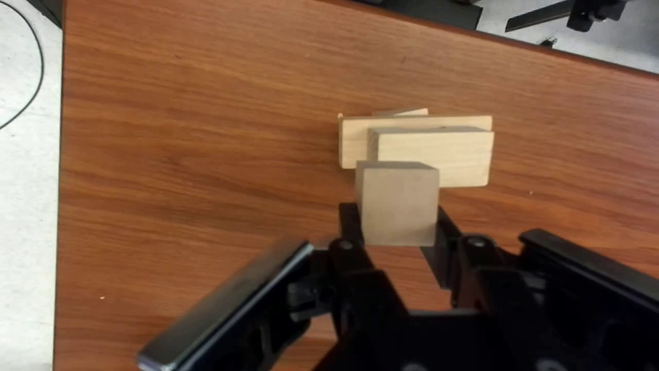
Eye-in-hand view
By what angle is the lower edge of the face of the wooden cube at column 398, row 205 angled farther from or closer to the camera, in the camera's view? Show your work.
Normal (right, down, forward): x=-0.02, y=0.15, z=-0.99
Result: 12° farther
